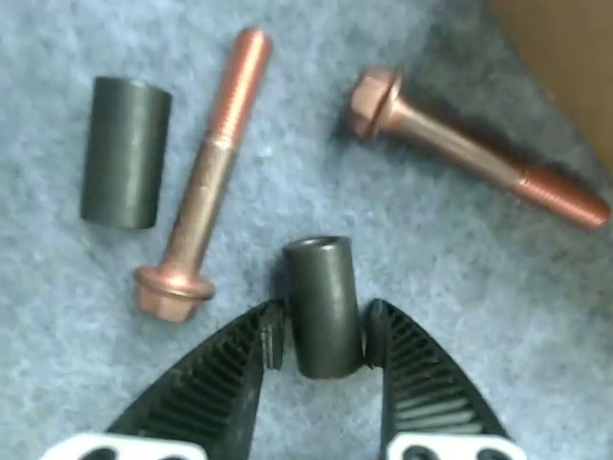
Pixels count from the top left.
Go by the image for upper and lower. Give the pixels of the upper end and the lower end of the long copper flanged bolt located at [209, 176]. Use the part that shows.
[259, 30] and [160, 318]
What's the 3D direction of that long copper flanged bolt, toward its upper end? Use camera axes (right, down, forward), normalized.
[0.34, -0.94, -0.05]
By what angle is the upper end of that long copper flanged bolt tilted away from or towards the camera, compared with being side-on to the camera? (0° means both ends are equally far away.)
Towards the camera by 1°.
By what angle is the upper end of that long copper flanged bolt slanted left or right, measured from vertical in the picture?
Right by 19°.
